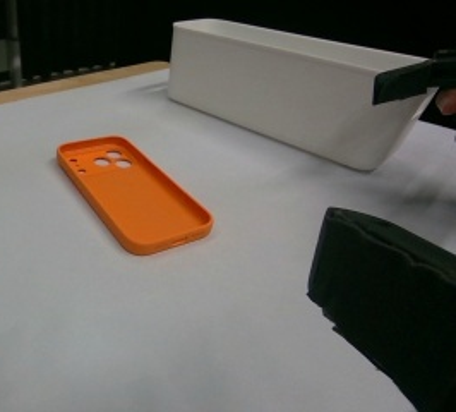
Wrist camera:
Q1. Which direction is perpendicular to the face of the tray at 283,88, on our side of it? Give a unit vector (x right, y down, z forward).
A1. x=-0.51, y=0.39, z=-0.76

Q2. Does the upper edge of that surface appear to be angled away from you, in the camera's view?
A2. no

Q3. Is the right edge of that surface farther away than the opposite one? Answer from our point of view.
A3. no

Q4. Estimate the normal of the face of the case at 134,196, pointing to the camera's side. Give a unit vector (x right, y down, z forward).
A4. x=0.27, y=-0.80, z=-0.53

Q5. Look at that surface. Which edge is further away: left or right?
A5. right

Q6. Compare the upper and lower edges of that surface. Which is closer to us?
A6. lower

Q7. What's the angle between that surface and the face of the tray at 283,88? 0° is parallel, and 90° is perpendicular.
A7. 88°

